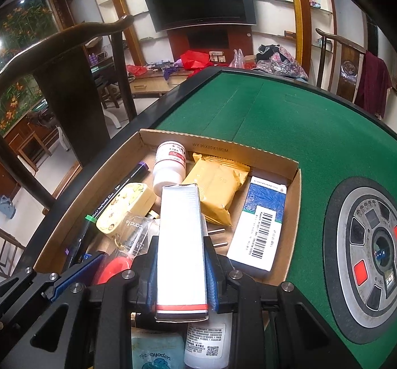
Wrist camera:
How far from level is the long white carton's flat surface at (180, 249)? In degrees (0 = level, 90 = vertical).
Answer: 9°
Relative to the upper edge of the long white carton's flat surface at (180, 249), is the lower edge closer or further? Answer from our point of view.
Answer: closer
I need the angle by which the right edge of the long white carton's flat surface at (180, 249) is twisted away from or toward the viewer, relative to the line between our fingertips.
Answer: 3° toward
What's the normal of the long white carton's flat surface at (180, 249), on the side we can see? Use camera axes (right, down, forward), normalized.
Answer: x=0.04, y=-0.68, z=-0.73
